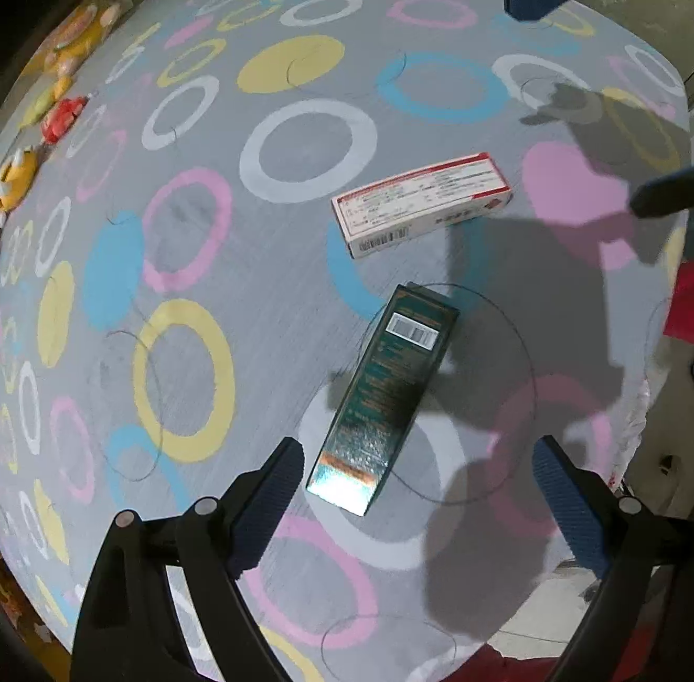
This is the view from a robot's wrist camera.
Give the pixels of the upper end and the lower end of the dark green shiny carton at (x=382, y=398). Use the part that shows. (x=430, y=290) and (x=336, y=506)
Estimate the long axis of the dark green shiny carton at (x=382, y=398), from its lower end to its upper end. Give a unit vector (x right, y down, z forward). x=0.42, y=-0.91, z=0.05
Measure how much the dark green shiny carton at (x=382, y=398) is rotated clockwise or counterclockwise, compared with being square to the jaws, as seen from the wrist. 25° CW
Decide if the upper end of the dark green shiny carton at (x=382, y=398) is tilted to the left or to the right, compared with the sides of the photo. Right
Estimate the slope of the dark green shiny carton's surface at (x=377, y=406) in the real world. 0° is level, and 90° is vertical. 1°
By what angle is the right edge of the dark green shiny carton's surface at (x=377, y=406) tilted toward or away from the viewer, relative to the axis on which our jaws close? 2° away
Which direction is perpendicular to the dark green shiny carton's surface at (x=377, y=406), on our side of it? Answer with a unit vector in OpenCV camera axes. x=-0.17, y=-0.13, z=-0.98
